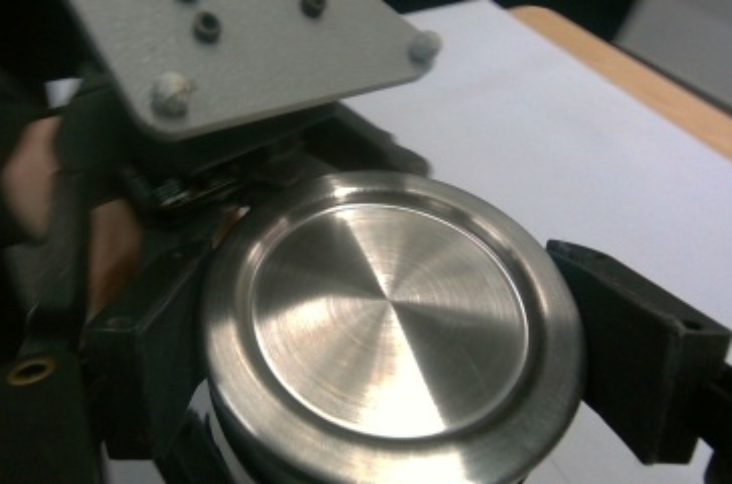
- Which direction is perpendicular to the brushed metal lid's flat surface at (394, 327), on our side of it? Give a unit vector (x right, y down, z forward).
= x=0.08, y=-0.56, z=-0.82
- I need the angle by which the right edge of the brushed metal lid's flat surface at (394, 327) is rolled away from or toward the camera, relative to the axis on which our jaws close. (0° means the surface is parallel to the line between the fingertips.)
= 1° away from the camera
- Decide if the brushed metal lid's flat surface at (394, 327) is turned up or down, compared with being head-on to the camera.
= up
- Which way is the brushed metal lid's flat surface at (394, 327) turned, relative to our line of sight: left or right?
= right
